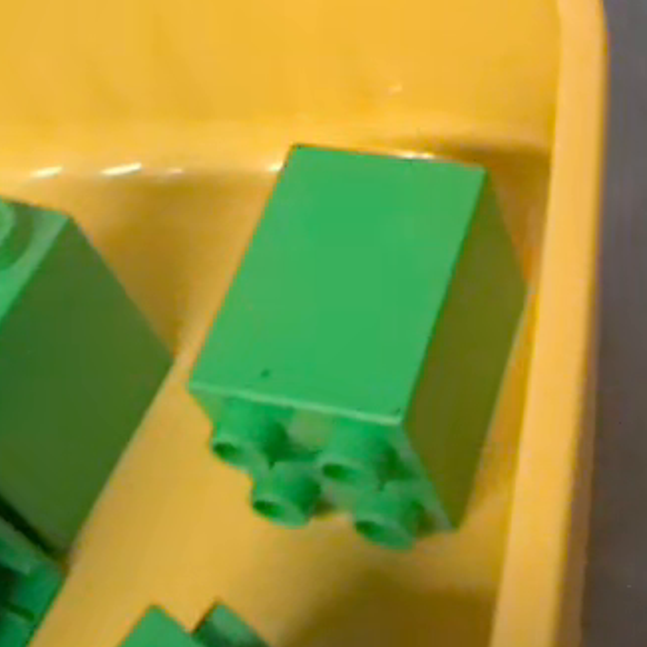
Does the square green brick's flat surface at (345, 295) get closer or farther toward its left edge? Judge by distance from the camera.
Farther

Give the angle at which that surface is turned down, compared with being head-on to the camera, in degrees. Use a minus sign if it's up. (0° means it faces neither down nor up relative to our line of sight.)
-34

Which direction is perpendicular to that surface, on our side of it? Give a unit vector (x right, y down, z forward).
[-0.32, -0.52, -0.79]

